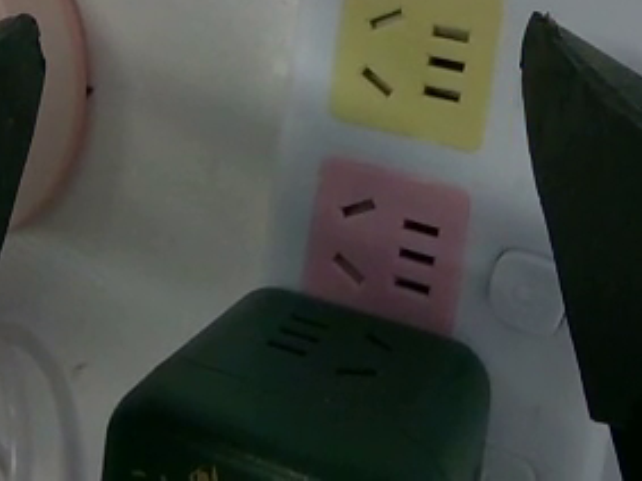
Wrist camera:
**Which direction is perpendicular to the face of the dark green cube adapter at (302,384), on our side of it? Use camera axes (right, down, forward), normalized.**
(0.12, -0.92, -0.36)

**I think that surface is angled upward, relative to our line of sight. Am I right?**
Yes.

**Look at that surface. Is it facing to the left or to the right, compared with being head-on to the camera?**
Right.

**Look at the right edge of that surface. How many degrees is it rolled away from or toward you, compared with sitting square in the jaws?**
Away by 7 degrees.

